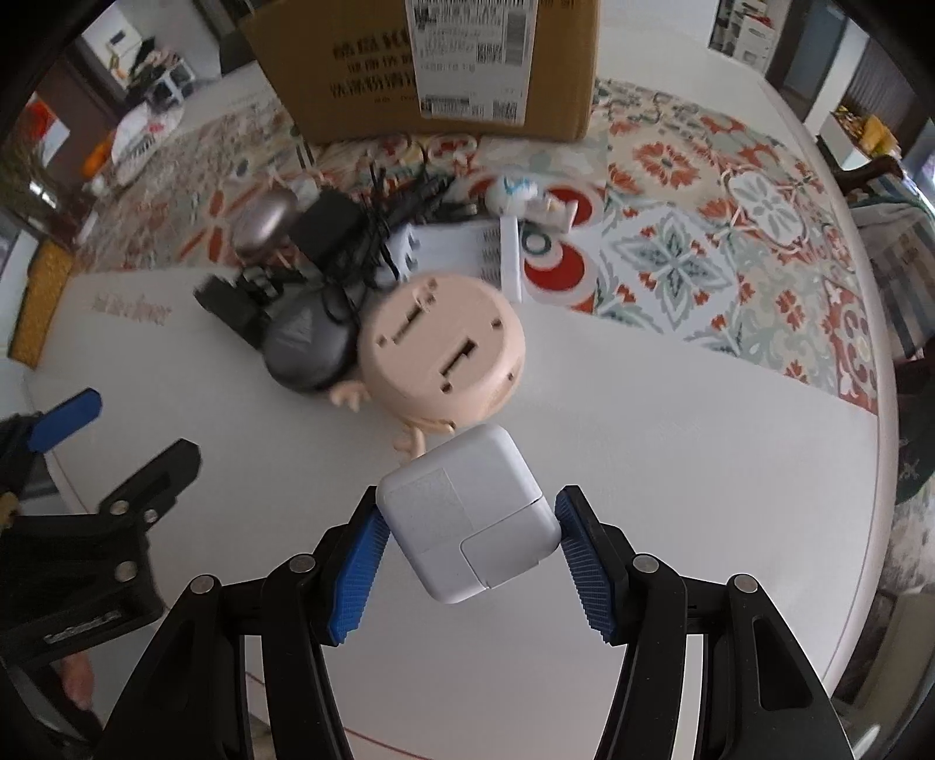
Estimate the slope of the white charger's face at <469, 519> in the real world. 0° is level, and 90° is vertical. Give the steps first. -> Normal (right, down, forward): x=-0.03, y=-0.22, z=-0.97
Up: x=-0.13, y=-0.28, z=-0.95
Result: 7 degrees.
